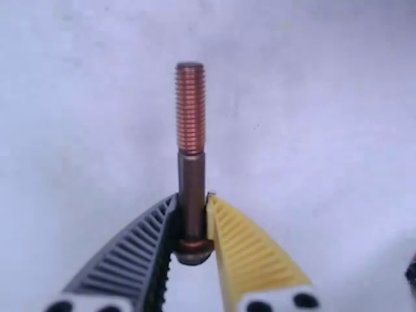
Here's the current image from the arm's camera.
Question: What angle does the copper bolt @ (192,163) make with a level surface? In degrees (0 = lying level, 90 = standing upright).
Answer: 8 deg

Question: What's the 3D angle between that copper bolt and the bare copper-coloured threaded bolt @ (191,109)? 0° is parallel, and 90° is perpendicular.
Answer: 2 deg

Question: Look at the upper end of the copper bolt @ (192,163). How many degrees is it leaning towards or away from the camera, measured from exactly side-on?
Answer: 17 deg towards

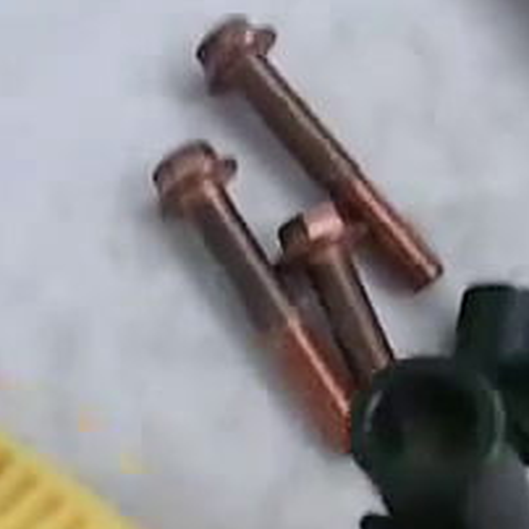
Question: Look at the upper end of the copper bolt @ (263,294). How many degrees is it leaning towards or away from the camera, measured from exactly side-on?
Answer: 20 deg away

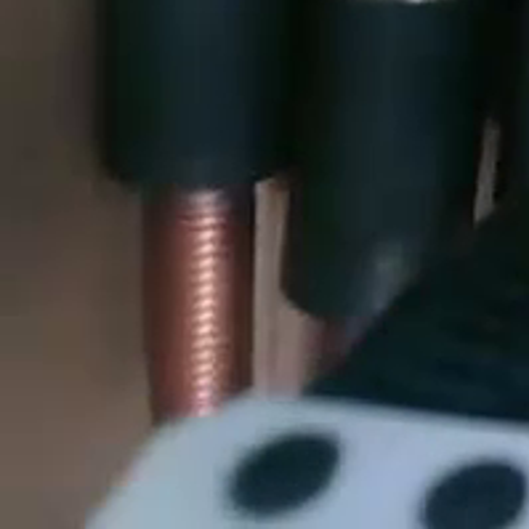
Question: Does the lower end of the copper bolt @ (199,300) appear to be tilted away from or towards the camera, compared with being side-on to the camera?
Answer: away

